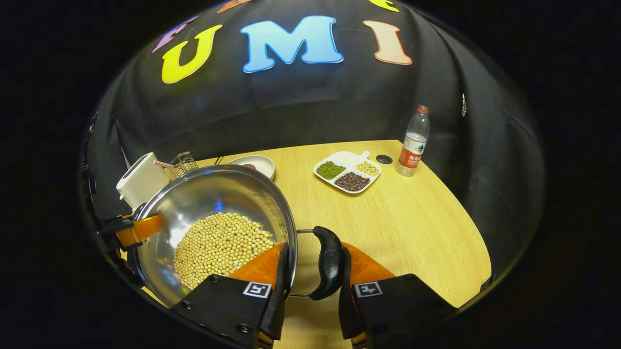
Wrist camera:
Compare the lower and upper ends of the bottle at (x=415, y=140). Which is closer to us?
upper

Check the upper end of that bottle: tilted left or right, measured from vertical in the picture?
right

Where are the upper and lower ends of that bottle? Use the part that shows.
(x=422, y=105) and (x=403, y=175)

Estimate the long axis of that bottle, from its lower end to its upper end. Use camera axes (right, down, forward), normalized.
x=0.04, y=-0.86, z=-0.51

